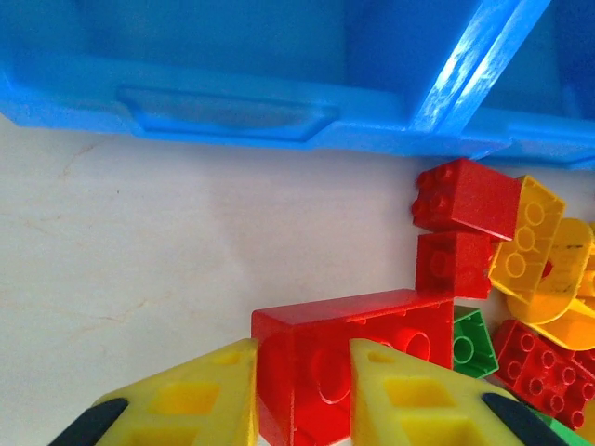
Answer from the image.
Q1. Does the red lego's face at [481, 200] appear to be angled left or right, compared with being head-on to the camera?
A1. right

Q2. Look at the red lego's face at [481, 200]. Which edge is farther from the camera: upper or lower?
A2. upper

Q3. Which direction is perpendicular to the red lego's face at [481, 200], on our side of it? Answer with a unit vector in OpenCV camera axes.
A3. [0.28, -0.11, -0.95]

